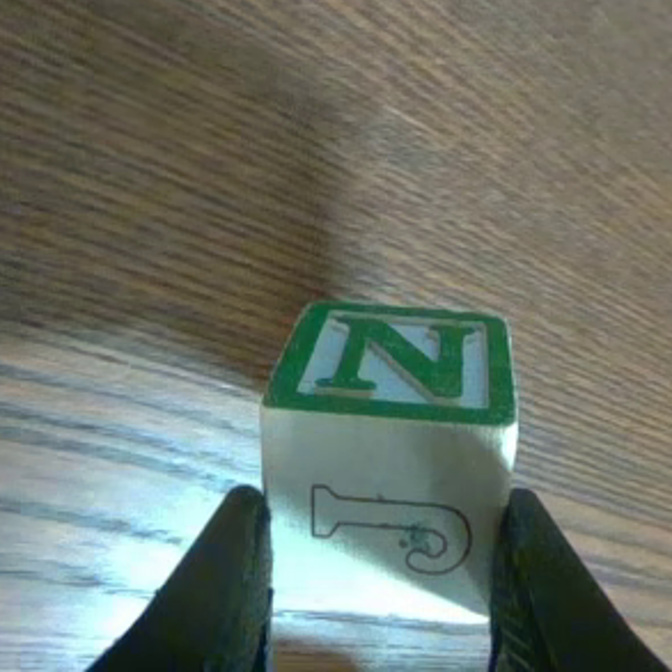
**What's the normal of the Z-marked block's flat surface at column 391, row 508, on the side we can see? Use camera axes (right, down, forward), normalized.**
[-0.10, 0.38, -0.92]

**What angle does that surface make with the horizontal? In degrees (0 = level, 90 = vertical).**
35°

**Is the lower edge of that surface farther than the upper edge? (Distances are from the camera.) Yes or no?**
yes

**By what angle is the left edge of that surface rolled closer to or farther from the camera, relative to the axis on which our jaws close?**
farther by 2°

